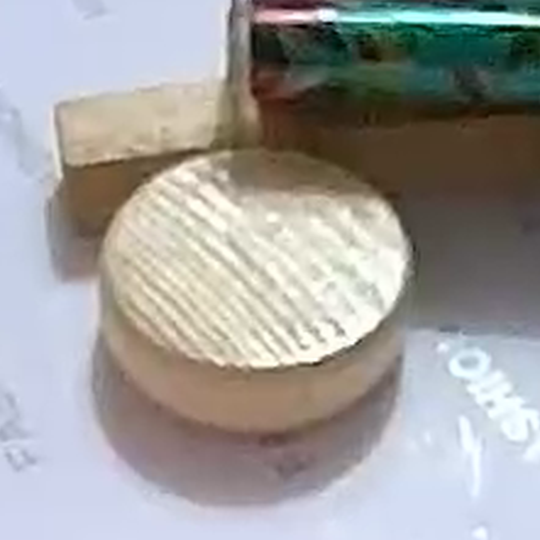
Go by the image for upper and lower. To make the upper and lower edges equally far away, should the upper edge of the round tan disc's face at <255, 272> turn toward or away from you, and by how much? Turn it 39° toward me
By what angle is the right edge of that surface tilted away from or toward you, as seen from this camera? 1° away
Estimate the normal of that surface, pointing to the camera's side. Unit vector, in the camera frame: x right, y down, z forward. x=0.02, y=-0.63, z=-0.78
